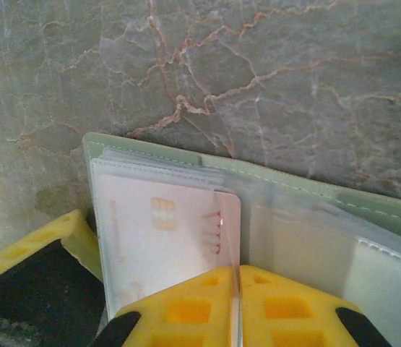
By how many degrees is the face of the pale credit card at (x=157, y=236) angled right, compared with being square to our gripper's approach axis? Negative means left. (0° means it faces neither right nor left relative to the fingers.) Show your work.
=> Normal (right, down, forward): [-0.54, 0.22, -0.81]
Fingers: [0.11, -0.44, 0.89]
Result: -27
